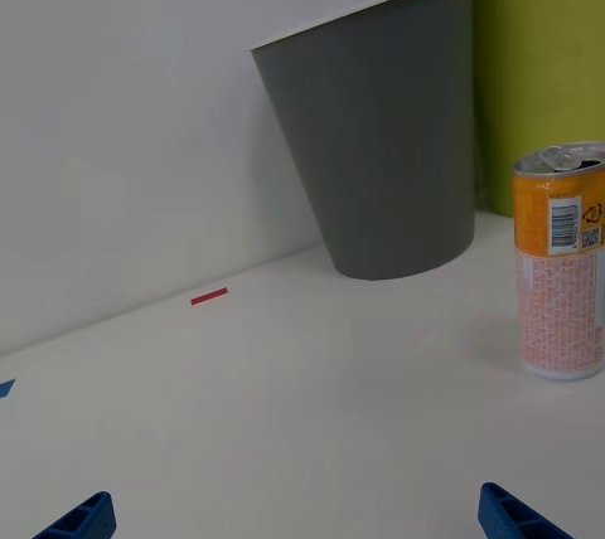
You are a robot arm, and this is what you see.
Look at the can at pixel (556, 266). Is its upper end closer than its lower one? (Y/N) Y
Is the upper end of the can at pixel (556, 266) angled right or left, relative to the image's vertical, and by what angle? 3° left
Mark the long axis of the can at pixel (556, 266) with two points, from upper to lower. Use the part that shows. (549, 147) and (561, 379)
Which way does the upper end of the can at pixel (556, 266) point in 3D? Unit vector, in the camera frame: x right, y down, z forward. [-0.30, -0.90, -0.33]
